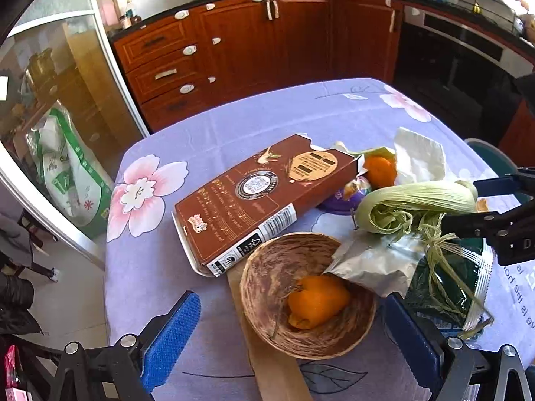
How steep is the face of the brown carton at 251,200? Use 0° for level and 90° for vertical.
12°
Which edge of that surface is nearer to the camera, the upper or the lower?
lower
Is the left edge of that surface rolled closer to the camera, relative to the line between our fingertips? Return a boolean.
false
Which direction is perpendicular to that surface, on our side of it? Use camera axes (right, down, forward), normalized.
(-0.29, -0.71, -0.64)
